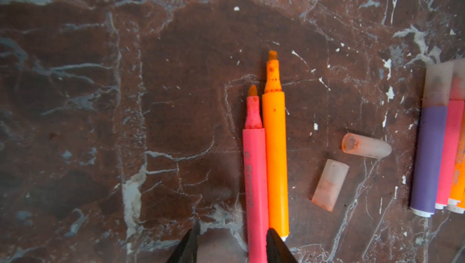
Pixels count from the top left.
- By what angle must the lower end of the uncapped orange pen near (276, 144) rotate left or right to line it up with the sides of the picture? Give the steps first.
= Ends: lower (279, 240); upper (272, 50)
Result: turn it 2° left
